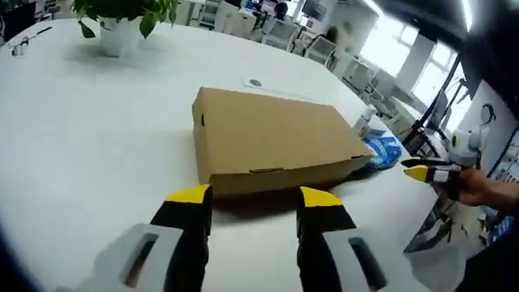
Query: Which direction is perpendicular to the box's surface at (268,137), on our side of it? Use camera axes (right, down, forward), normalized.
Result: x=0.34, y=-0.64, z=-0.68
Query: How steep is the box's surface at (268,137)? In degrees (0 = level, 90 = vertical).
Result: 1 deg
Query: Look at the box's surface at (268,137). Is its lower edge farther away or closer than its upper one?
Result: closer
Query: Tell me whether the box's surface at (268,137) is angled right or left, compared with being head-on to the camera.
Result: right
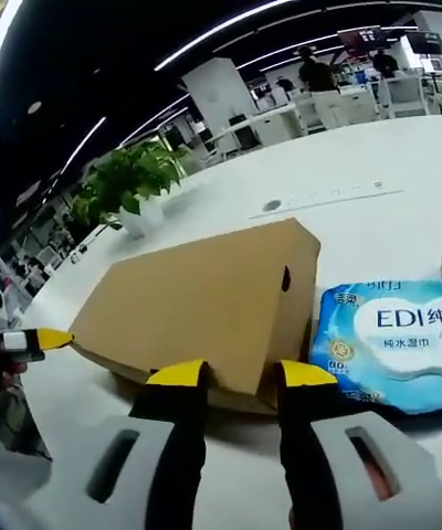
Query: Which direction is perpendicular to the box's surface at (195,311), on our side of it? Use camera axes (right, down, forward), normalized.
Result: x=-0.49, y=-0.66, z=-0.56
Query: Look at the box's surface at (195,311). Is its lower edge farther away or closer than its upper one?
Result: closer
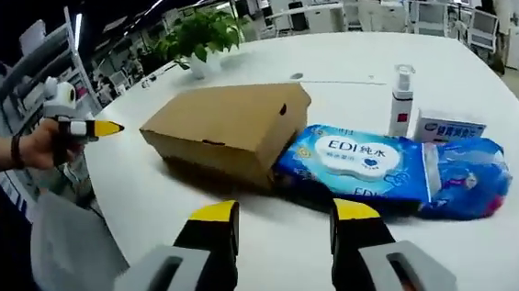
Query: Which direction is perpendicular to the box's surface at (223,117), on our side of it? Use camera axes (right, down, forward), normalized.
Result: x=-0.31, y=-0.70, z=-0.64
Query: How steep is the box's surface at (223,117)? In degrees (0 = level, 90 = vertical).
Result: 1 deg
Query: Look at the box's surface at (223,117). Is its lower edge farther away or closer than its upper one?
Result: closer
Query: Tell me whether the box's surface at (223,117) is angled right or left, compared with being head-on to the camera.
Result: left
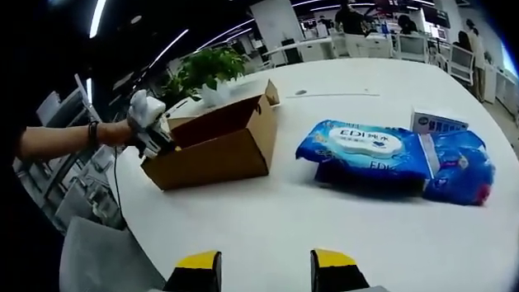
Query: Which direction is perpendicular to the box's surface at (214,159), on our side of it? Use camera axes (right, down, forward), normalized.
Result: x=-0.18, y=0.58, z=-0.79
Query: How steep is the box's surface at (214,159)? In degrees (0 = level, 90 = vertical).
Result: 89 deg
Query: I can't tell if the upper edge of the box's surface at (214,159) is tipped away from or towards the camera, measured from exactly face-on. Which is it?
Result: towards
